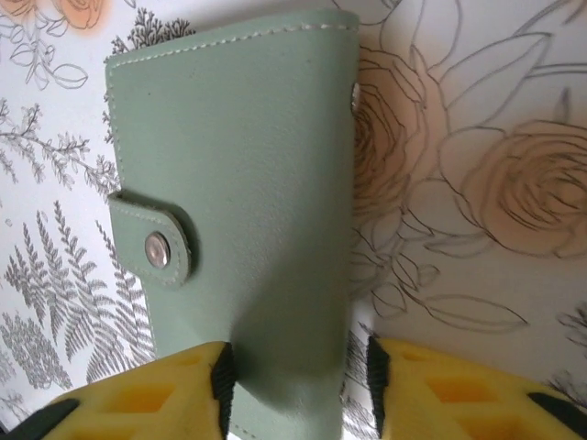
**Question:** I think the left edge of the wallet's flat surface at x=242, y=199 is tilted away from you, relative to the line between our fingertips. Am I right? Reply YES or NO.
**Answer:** YES

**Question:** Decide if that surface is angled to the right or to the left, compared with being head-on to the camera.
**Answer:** Left.

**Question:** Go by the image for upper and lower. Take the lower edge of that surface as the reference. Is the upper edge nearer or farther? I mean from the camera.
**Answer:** Nearer.

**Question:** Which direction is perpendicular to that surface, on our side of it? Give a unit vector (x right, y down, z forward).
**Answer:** x=-0.54, y=0.23, z=-0.81

